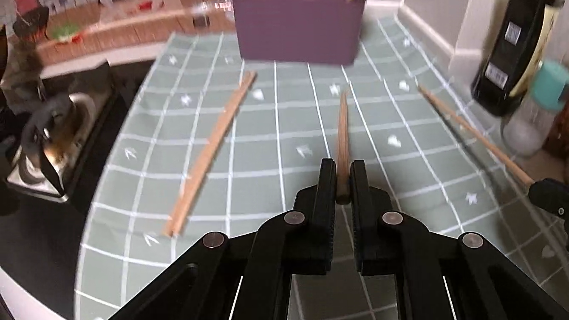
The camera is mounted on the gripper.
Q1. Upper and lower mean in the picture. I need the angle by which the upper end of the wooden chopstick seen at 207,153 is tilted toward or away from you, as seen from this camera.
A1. Away from me by 35°

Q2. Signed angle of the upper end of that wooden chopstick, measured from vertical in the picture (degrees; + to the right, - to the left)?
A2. 27

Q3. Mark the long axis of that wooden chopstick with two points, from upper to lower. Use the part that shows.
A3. 253,71 and 170,237

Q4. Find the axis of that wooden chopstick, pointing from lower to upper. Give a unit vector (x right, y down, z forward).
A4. (0.23, -0.78, 0.58)

